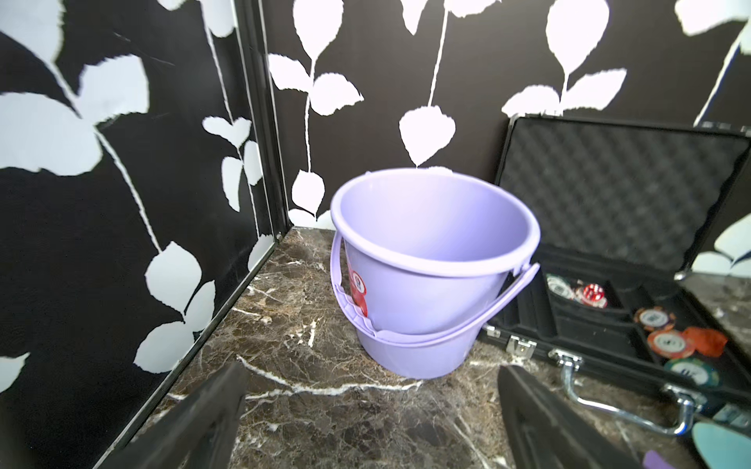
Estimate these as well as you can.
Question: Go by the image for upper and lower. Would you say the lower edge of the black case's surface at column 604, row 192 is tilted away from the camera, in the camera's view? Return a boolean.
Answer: True

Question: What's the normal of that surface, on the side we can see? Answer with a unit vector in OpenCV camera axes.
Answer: (-0.35, 0.32, -0.88)

